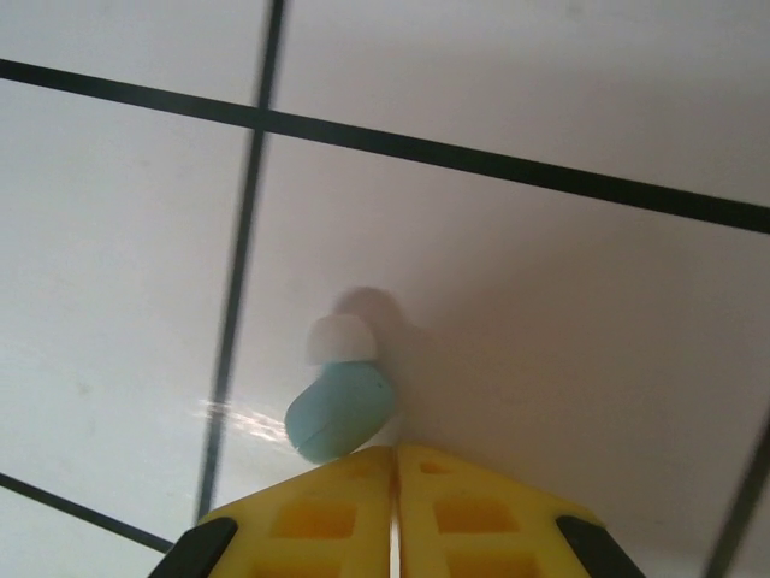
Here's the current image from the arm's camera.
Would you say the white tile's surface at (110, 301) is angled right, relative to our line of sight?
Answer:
no
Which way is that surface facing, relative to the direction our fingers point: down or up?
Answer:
up
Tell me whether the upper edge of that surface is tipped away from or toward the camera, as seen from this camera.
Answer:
toward the camera
